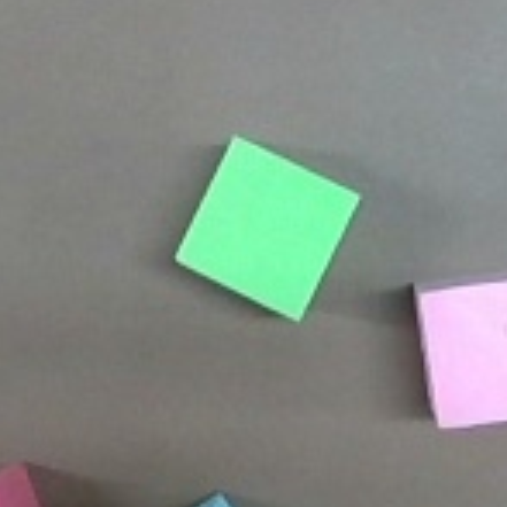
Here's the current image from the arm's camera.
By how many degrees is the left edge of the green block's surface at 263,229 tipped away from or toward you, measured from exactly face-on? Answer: 6° away from me
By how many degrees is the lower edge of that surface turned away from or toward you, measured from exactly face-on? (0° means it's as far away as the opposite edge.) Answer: 0°
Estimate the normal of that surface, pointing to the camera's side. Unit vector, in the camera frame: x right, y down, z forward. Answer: (-0.11, 0.01, -0.99)
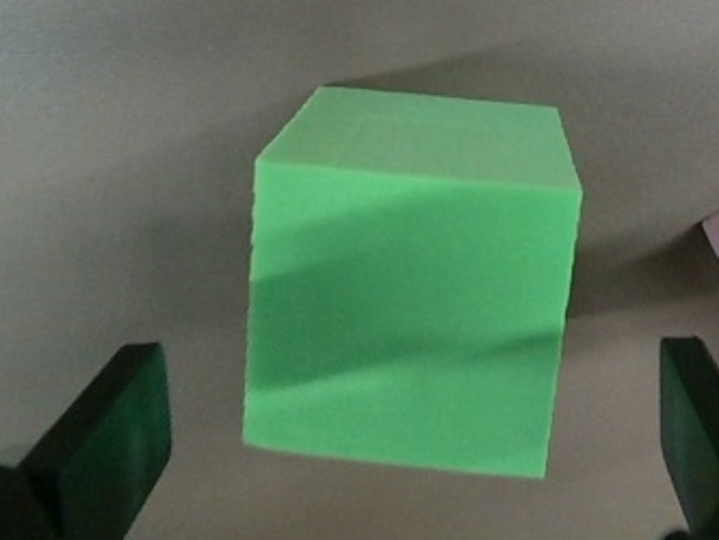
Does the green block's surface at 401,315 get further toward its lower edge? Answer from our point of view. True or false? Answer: True
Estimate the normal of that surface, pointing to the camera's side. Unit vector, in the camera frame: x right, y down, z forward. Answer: (-0.18, 0.40, -0.90)
